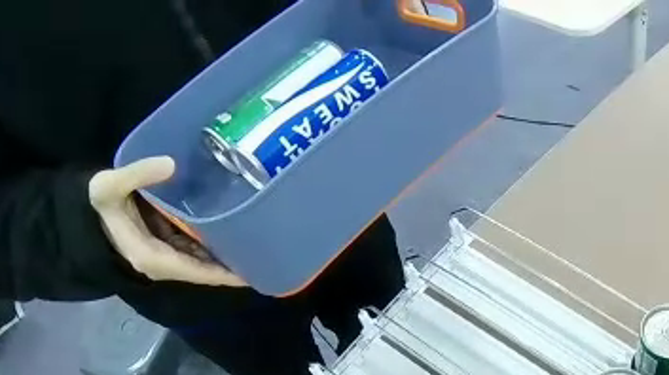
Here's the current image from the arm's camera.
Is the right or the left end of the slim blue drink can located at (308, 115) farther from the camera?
right
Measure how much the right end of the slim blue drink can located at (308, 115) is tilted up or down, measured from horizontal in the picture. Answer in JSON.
{"direction": "up", "degrees": 39}
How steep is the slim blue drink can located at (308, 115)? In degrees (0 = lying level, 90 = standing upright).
1 degree
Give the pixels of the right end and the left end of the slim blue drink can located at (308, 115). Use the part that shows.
(379, 61) and (240, 172)
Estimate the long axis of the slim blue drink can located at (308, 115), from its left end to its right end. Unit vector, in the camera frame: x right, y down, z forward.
x=0.71, y=-0.63, z=0.32
